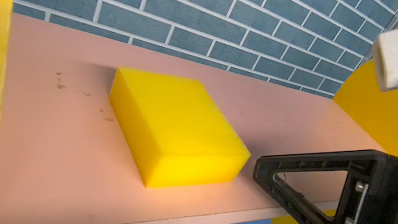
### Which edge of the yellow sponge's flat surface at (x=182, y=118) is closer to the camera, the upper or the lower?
the lower edge

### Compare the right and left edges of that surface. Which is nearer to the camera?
the left edge

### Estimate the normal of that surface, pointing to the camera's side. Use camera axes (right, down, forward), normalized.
x=0.41, y=-0.78, z=-0.48

